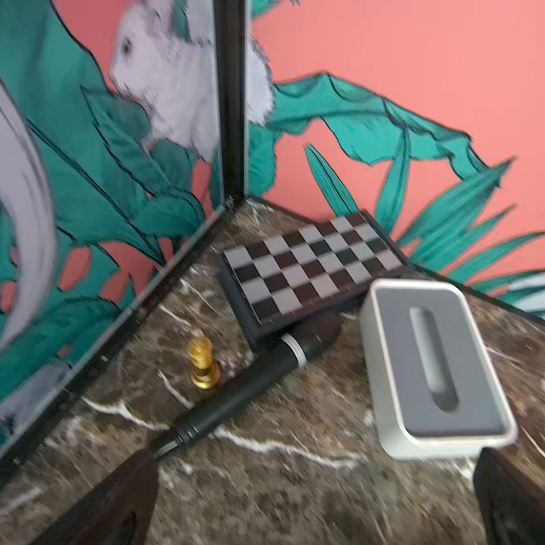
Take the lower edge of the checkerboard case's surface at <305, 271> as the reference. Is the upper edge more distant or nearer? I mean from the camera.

More distant.

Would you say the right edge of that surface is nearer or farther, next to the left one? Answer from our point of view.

Farther.

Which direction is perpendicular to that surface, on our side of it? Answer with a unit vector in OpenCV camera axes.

[0.08, -0.63, -0.77]

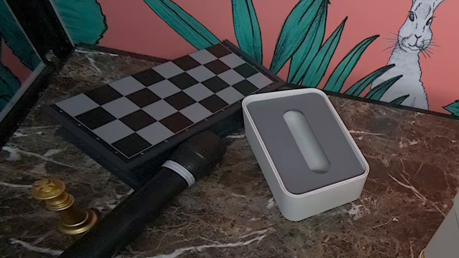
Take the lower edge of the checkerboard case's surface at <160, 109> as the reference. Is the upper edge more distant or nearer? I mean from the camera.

More distant.

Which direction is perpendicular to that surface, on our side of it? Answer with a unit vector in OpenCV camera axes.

[-0.06, -0.69, -0.72]

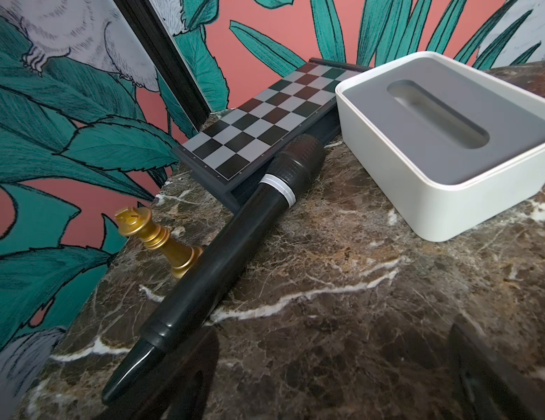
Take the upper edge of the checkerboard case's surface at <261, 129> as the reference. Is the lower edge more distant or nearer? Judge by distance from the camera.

Nearer.

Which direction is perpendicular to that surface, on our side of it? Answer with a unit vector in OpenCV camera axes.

[-0.34, -0.62, -0.70]

